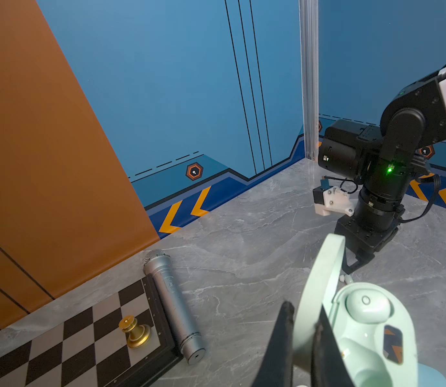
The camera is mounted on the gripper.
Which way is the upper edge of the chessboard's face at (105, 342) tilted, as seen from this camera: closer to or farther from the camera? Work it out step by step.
Normal (right, down, forward): (-0.23, -0.83, -0.51)
Result: farther from the camera
